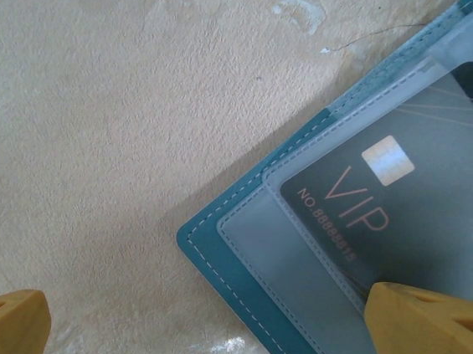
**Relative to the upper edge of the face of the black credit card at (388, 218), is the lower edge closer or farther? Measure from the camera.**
Farther.

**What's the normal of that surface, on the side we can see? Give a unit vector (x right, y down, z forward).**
[-0.08, 0.10, -0.99]

